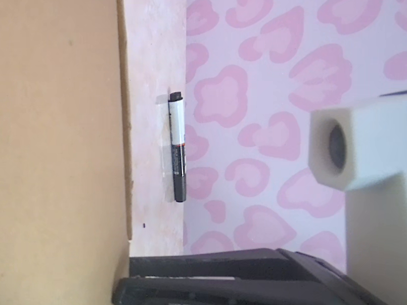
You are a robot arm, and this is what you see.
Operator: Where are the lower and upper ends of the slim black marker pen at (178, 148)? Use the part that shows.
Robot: (180, 202) and (175, 92)
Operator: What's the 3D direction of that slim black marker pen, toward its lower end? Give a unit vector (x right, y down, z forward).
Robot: x=0.06, y=0.95, z=0.30
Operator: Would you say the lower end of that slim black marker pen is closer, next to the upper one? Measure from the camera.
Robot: No
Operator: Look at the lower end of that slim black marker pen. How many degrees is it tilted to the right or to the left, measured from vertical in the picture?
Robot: 3 degrees right
